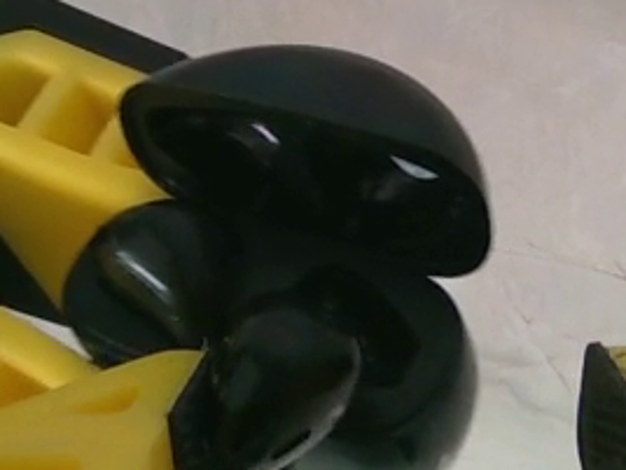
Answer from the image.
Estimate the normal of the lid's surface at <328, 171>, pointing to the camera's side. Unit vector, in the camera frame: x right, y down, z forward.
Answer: [-0.44, 0.66, -0.61]
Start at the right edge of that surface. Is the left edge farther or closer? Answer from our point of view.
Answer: farther
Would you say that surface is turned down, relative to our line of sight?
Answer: yes
